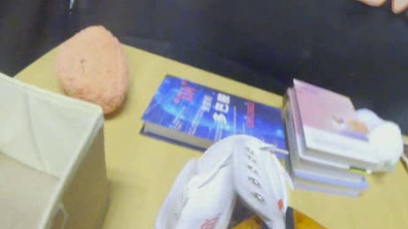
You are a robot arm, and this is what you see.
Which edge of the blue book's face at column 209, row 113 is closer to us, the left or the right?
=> Left.
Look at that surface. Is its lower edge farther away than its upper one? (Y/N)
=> N
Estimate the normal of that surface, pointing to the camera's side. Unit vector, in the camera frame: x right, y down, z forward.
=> (0.25, -0.74, -0.62)
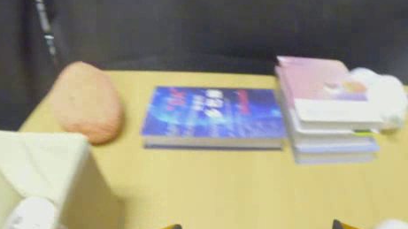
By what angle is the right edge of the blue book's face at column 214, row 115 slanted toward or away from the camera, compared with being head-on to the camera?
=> 2 deg away.
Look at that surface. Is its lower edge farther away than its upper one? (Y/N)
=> N
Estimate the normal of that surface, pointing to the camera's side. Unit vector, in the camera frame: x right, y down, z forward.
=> (0.00, -0.78, -0.63)
